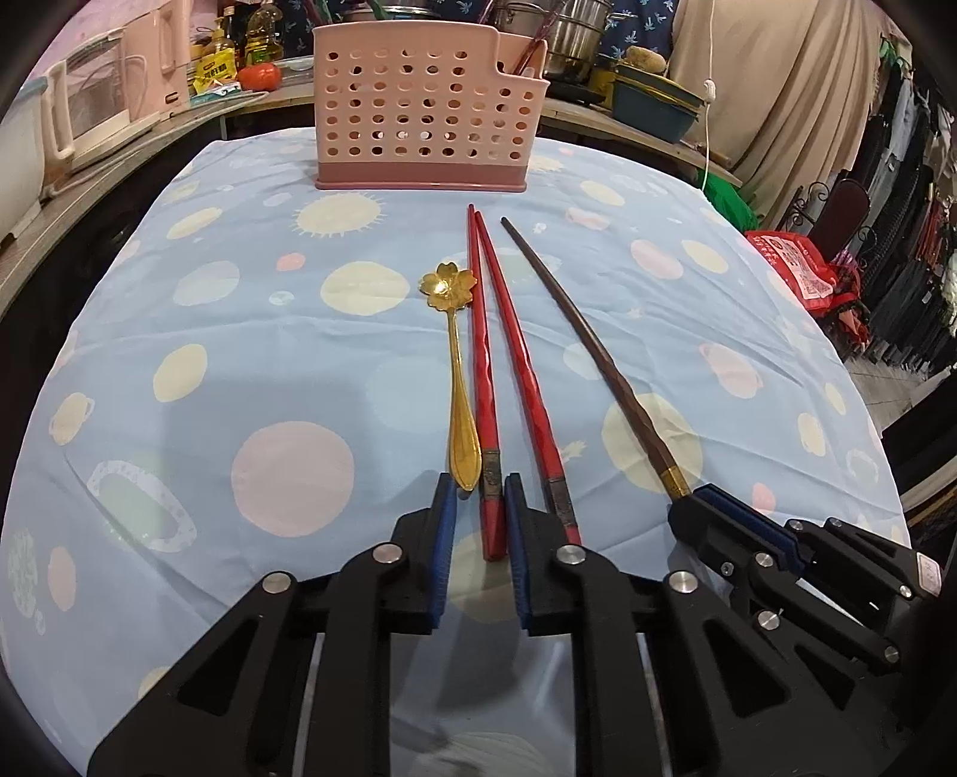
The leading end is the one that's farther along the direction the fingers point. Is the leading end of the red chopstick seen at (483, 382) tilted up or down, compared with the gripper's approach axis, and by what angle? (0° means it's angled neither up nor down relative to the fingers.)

38 degrees up

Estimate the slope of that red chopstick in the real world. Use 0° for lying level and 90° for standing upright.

0 degrees

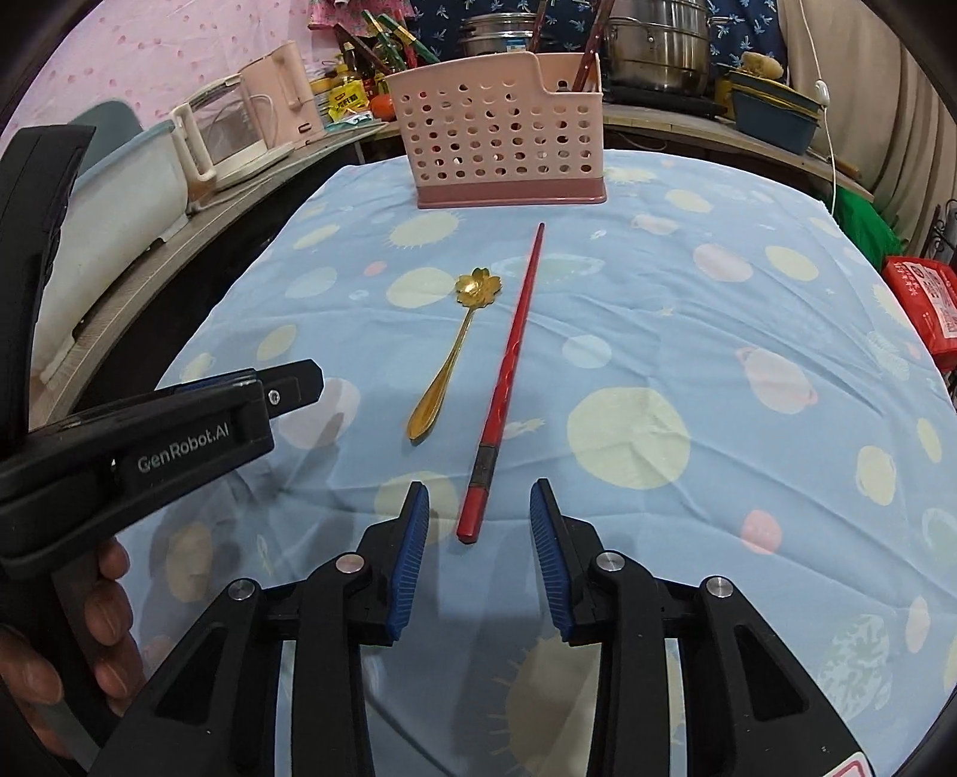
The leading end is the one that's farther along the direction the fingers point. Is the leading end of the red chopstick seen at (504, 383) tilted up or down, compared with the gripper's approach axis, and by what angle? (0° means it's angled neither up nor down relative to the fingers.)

39 degrees up

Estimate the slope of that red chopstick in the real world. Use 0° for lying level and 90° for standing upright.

1 degree

